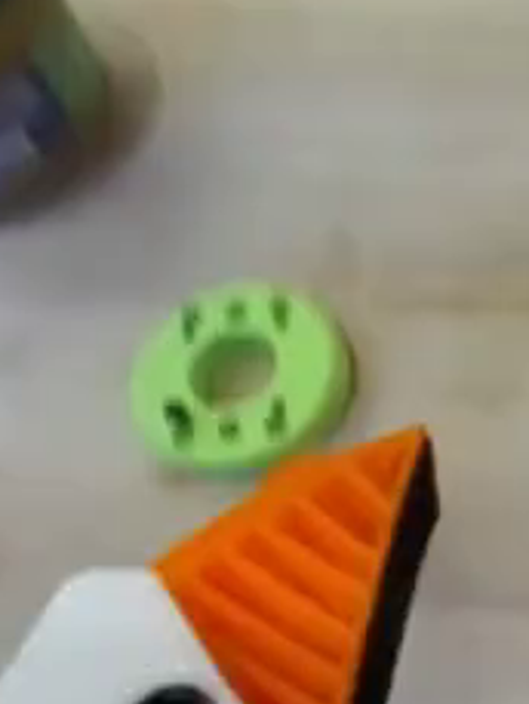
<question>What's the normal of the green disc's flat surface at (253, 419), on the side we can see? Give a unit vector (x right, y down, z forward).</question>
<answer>(-0.36, -0.46, -0.81)</answer>
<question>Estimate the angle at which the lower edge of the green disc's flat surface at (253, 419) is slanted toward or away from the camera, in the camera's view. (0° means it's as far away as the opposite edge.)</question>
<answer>Toward by 26 degrees</answer>
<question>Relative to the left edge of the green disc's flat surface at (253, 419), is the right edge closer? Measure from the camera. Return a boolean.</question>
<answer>True</answer>
